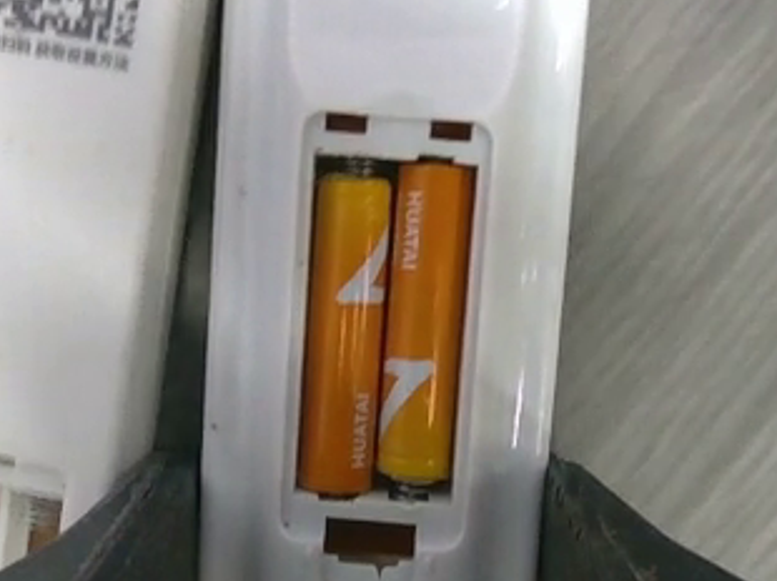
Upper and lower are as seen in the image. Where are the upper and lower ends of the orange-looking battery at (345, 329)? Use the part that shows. (353, 161) and (338, 495)
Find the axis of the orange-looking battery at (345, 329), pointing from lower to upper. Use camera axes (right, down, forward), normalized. (0.05, -1.00, -0.04)
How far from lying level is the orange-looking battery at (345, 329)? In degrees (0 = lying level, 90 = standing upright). 0°.
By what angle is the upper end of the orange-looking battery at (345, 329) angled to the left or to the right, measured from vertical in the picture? Right by 3°.
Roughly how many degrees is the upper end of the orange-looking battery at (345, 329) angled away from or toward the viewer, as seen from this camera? Toward by 5°.
